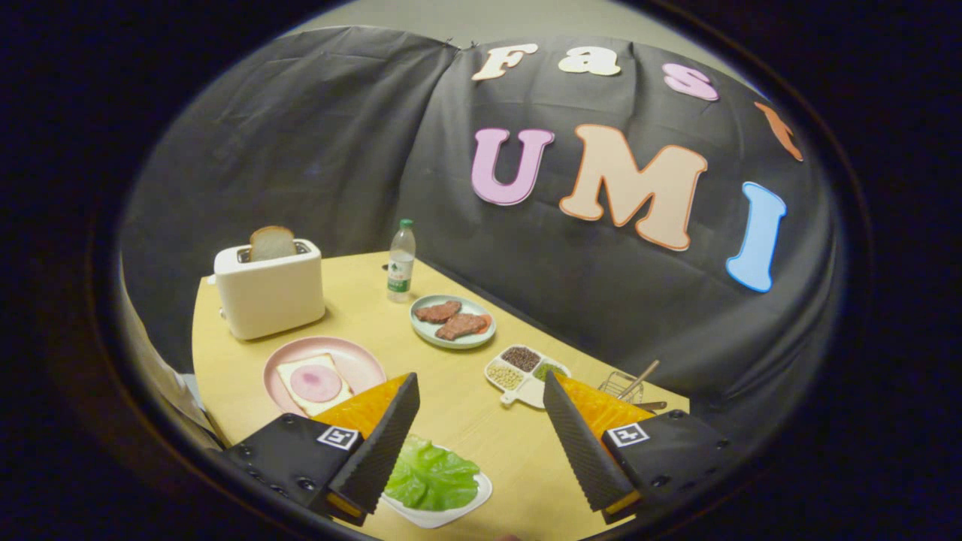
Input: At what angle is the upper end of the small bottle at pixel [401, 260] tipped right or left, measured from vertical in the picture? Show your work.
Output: Ends: upper [406, 219]; lower [398, 301]
Result: Right by 6 degrees
